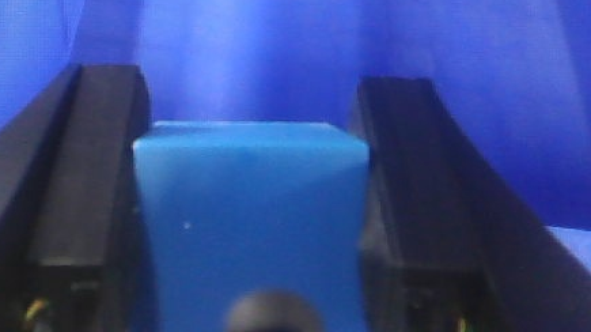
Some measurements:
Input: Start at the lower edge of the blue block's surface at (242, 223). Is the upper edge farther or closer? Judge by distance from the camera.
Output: closer
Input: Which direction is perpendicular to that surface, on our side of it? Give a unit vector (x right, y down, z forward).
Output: [0.10, 0.35, -0.93]
